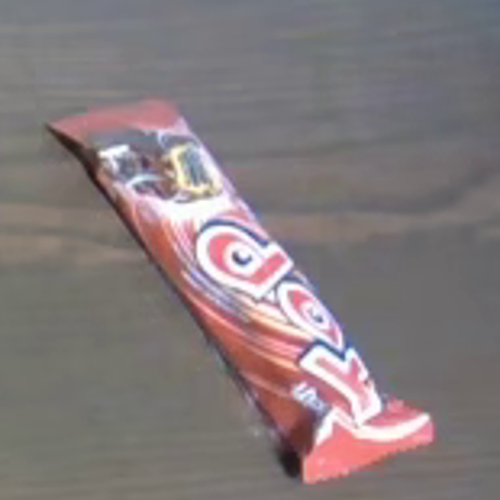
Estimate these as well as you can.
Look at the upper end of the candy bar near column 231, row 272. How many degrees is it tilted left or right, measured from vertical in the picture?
35 degrees left
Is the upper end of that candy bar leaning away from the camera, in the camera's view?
yep
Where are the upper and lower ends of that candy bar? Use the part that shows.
column 102, row 87 and column 368, row 468
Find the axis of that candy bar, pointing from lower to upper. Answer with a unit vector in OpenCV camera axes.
[-0.49, -0.77, 0.40]
